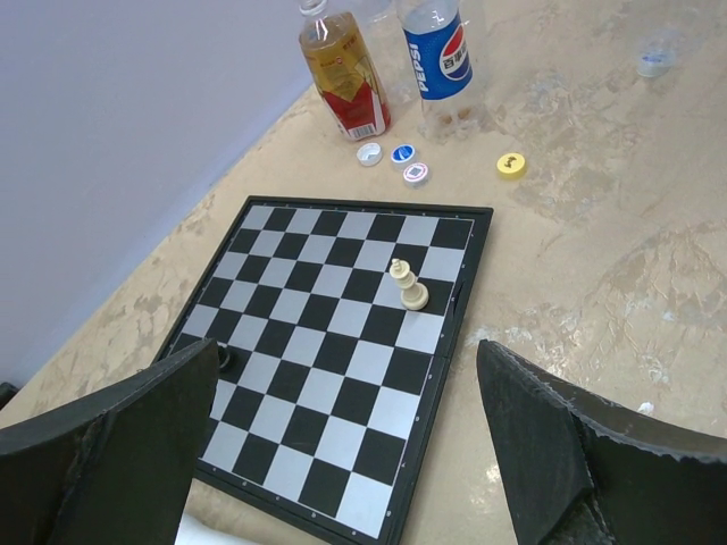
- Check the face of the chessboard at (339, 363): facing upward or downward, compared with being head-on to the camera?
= upward
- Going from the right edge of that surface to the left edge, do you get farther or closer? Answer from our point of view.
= farther
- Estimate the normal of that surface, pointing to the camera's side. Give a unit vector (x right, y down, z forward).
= x=-0.35, y=-0.53, z=-0.77
